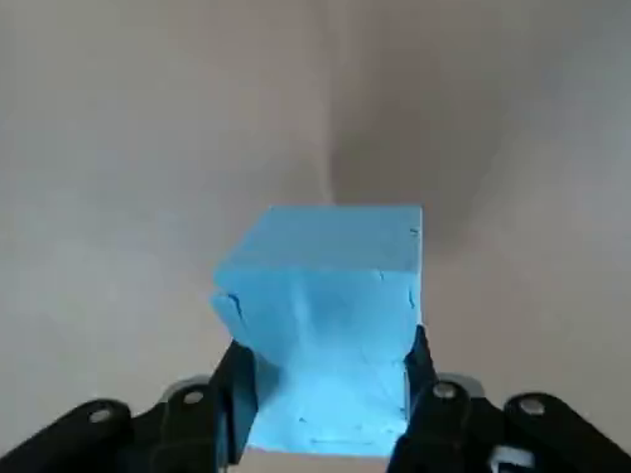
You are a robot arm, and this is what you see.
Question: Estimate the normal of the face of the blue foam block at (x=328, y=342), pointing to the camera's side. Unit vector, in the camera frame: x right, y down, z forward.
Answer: (-0.14, 0.46, -0.88)

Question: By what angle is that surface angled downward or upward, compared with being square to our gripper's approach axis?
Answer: downward by 13°

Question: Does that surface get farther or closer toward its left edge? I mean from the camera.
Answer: farther

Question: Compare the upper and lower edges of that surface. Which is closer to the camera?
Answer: the upper edge

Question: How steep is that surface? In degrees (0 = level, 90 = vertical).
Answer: 9°

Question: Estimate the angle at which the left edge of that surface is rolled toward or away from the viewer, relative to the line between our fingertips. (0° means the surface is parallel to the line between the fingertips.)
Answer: away from the viewer by 3°

